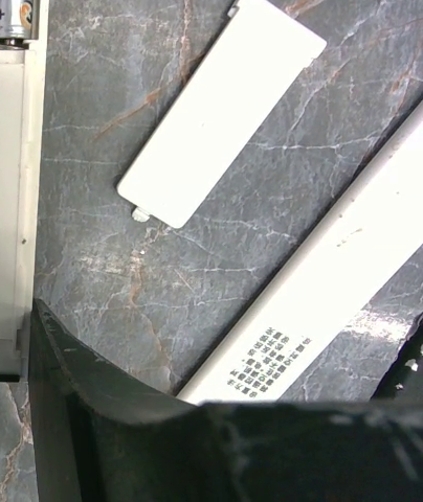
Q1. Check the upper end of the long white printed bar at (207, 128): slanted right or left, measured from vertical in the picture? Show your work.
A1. Ends: upper (287, 10); lower (143, 223)
Result: right

